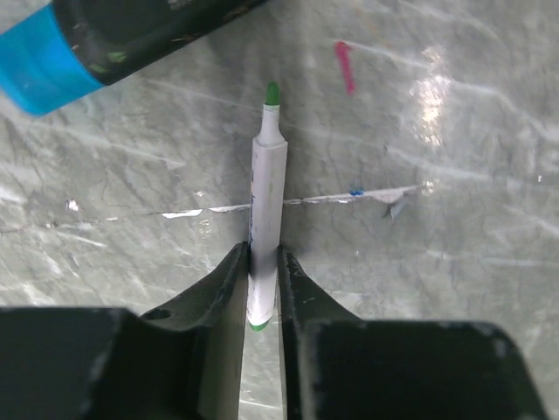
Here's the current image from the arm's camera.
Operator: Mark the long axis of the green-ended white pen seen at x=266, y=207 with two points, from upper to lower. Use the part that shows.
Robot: x=274, y=82 and x=258, y=330
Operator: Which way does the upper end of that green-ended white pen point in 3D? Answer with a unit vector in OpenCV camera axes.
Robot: x=0.08, y=-0.87, z=-0.48
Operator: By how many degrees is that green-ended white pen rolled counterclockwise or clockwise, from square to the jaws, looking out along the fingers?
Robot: Clockwise by 4 deg
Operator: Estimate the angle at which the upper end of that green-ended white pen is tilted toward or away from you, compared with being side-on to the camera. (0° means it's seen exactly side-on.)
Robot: Toward me by 33 deg
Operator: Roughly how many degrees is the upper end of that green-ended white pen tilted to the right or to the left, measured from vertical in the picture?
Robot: To the right by 4 deg
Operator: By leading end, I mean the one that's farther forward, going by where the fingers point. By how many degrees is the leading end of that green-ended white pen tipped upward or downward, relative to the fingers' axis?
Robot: Upward by 69 deg
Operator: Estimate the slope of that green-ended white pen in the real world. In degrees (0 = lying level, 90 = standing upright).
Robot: 1 deg
